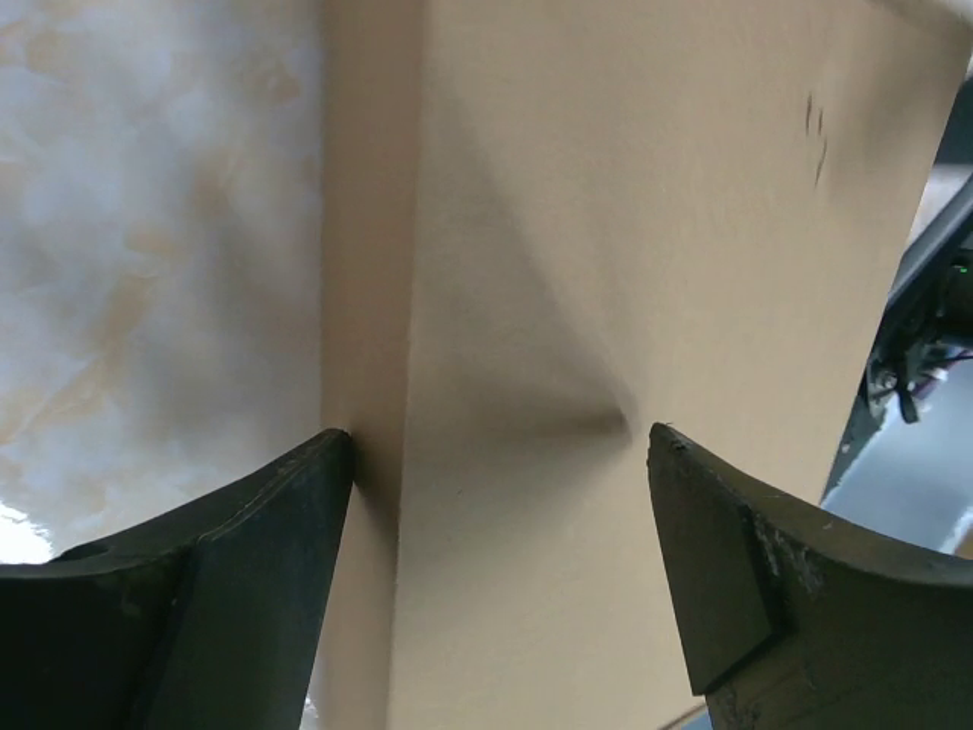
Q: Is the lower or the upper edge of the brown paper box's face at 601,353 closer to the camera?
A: Upper
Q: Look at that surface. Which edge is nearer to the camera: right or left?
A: Left
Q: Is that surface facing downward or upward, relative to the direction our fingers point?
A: Up
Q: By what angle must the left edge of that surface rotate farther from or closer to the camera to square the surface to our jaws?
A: Turn it farther from the camera by 32 deg
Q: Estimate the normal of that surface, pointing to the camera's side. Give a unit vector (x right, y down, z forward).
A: [0.51, 0.31, -0.80]
